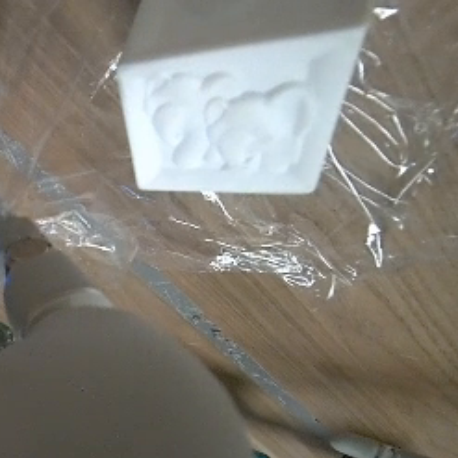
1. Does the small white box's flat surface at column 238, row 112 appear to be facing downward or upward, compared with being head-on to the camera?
Downward.
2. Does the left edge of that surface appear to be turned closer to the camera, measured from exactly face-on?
Nope.
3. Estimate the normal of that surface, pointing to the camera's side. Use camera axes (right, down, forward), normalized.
(-0.19, 0.77, -0.60)
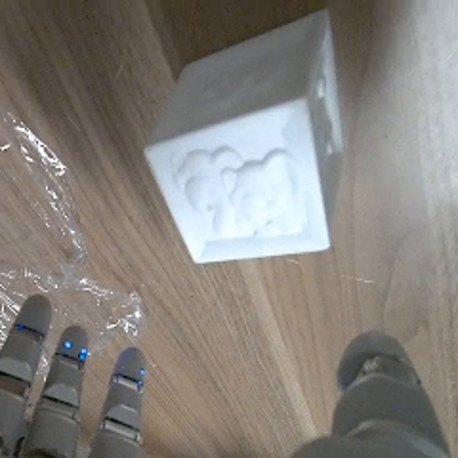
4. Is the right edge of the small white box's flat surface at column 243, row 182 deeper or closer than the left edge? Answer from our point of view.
Closer.
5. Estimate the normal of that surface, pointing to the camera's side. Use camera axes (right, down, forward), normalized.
(-0.22, 0.61, -0.76)
